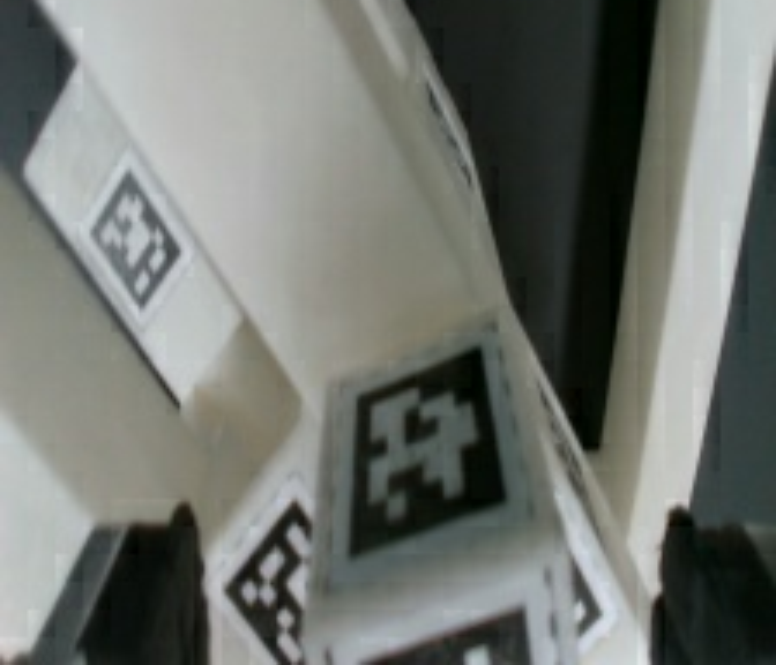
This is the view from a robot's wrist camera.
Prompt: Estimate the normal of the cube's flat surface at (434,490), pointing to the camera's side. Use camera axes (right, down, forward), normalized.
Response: [-0.28, -0.85, -0.46]

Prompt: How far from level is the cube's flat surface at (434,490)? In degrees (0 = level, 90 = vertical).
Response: 89 deg

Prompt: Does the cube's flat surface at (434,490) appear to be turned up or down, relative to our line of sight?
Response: Up

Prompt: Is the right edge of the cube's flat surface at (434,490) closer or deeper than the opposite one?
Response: Closer

